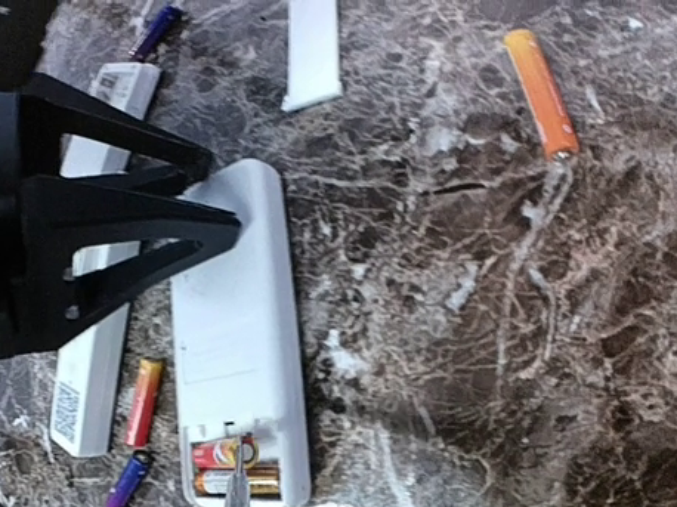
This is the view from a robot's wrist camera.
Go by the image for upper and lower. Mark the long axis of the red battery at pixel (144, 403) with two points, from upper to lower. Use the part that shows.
(153, 359) and (136, 446)
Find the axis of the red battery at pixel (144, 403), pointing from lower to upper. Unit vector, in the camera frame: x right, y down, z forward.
(0.25, -0.97, 0.02)
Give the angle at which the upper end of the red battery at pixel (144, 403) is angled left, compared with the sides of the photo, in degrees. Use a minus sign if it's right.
-11
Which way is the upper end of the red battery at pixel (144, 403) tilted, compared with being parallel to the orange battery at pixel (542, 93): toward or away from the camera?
Toward the camera
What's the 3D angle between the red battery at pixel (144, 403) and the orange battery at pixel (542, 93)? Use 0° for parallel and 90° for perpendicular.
26 degrees
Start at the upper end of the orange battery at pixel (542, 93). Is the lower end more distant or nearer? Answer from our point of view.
Nearer
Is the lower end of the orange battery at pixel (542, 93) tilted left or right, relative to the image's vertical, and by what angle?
20 degrees right
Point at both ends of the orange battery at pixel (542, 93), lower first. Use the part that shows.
(563, 157) and (517, 30)
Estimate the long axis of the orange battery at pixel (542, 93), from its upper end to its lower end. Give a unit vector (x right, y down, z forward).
(0.10, 0.95, -0.31)
